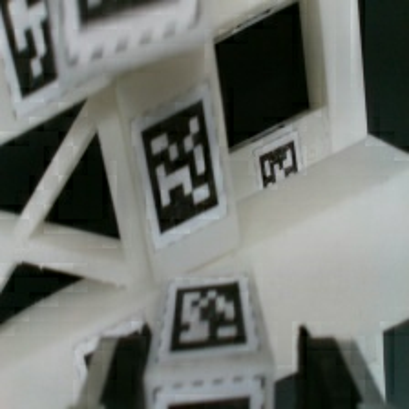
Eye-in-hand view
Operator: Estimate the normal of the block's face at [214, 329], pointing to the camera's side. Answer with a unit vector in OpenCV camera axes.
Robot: (-0.05, -0.97, -0.25)
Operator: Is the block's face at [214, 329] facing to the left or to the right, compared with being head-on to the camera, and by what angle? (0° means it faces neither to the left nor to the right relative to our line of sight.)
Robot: 4 deg left.
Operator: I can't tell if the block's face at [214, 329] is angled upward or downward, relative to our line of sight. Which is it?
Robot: Up.
